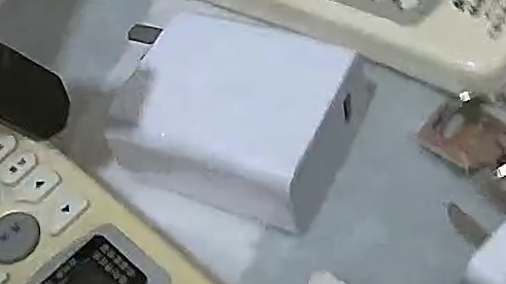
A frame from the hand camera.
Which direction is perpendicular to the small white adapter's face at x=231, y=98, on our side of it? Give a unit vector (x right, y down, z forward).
(-0.17, -0.56, -0.81)

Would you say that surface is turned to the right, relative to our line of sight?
no

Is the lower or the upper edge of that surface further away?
the upper edge

